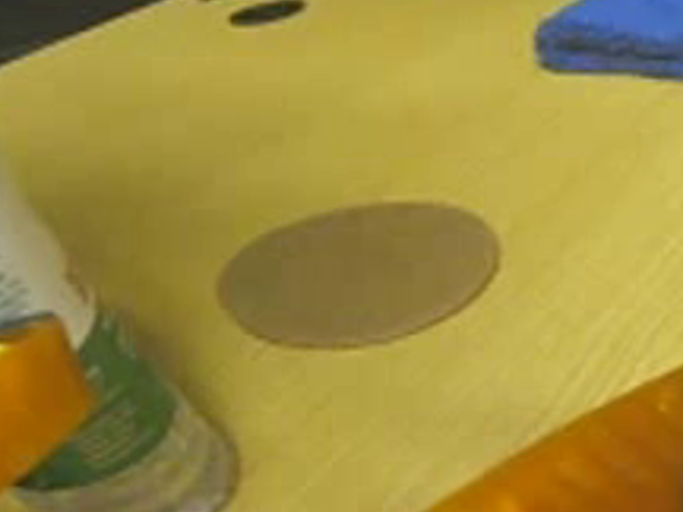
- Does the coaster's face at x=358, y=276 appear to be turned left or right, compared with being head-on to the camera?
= left
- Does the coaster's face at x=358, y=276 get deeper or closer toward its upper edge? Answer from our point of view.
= deeper
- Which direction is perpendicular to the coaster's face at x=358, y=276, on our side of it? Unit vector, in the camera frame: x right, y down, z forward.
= x=-0.29, y=-0.81, z=-0.51
